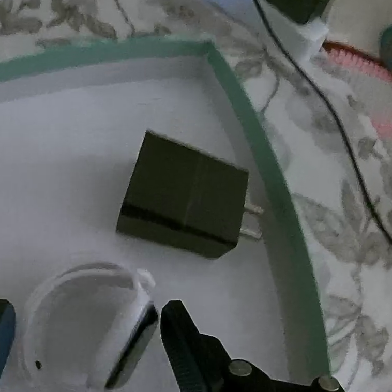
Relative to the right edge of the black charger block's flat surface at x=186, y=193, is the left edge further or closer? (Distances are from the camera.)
Closer.
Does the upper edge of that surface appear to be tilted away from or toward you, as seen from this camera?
Away from me.
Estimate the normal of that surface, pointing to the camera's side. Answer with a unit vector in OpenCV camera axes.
x=0.32, y=-0.34, z=-0.88
